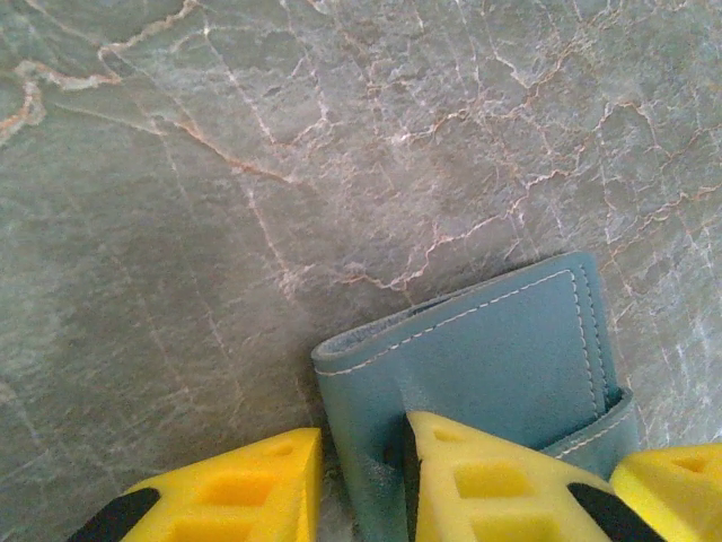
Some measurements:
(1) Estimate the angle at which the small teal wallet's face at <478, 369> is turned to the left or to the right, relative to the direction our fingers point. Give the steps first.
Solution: Normal (right, down, forward): (0.42, 0.04, -0.91)
Fingers: (0.00, -0.43, 0.90)
Result: right by 27 degrees
